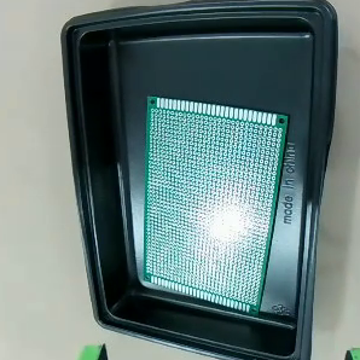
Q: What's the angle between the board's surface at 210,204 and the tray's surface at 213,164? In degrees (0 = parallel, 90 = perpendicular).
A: 0 deg.
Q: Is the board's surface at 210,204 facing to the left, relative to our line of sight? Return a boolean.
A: True
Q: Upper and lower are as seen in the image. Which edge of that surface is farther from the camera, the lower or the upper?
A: Lower.
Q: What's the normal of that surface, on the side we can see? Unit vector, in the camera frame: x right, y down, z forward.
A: [-0.43, 0.28, -0.86]
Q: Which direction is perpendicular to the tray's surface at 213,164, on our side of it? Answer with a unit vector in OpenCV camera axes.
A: [-0.43, 0.27, -0.86]
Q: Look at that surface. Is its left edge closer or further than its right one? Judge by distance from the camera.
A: Further.
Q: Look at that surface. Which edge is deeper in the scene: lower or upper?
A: Lower.
